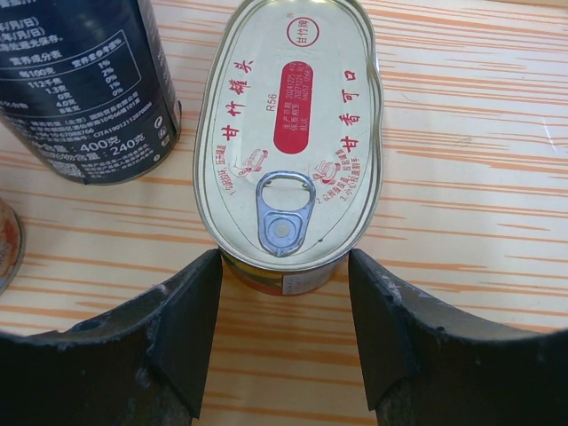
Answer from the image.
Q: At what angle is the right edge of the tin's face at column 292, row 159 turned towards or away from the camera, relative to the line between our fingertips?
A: away by 4°
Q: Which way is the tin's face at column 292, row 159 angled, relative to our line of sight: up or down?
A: up
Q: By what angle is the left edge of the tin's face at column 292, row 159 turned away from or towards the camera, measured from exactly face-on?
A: towards by 5°
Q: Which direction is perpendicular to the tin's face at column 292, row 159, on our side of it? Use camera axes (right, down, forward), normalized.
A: [0.06, -0.41, -0.91]
